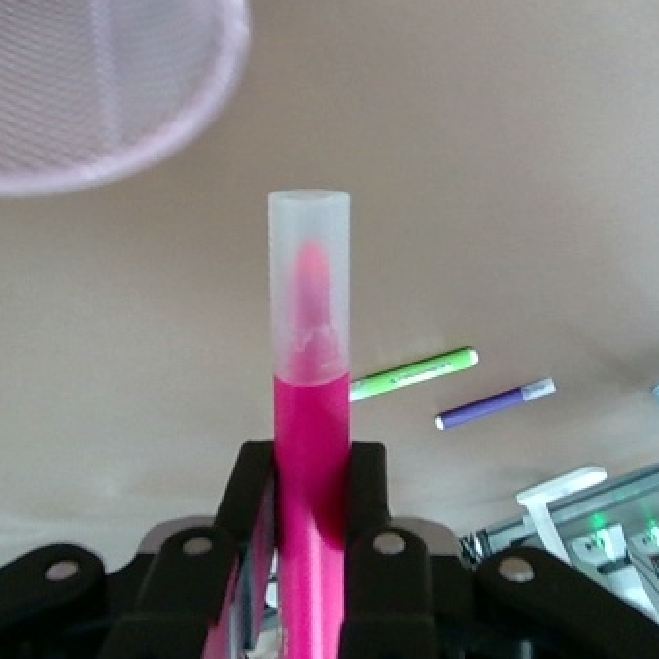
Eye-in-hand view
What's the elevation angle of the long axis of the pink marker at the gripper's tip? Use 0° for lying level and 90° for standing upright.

52°

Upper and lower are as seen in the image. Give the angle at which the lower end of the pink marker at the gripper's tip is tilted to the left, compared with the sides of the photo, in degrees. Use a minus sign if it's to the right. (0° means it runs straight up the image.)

0

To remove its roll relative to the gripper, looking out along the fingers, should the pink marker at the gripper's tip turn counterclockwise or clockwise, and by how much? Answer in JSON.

{"turn": "CCW", "degrees": 2}

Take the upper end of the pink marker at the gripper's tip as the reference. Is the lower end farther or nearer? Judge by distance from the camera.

farther

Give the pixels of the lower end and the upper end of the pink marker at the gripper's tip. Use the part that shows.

x=310, y=658 and x=313, y=191

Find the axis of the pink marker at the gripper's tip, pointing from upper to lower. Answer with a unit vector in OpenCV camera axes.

(-0.01, 0.98, 0.22)

